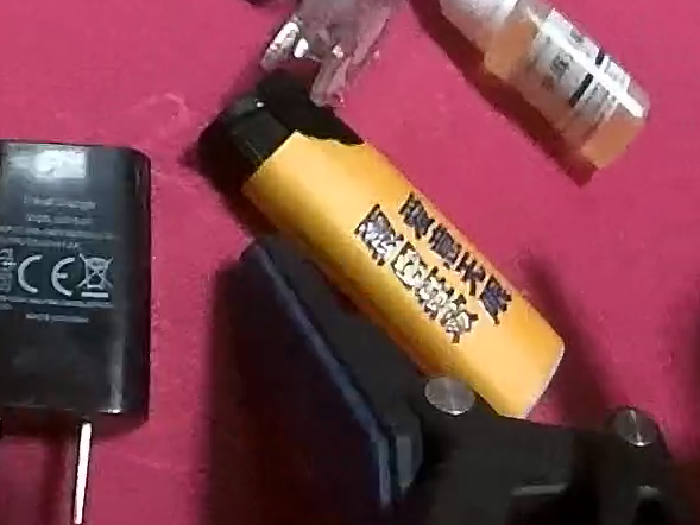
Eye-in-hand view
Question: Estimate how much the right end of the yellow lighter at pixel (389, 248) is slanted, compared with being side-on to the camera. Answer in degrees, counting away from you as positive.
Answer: 4

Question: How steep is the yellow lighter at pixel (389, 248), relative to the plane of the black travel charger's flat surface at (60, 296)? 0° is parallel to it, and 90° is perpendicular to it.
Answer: 2 deg

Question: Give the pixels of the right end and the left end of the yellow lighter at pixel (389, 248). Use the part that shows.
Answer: (543, 394) and (226, 104)

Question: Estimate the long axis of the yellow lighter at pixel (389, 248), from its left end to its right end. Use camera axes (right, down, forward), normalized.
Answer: x=0.75, y=0.66, z=0.04

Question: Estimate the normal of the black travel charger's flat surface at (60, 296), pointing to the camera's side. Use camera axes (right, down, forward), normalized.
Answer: x=0.40, y=-0.33, z=-0.85

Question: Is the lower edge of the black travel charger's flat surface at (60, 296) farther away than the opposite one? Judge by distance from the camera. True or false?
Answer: false

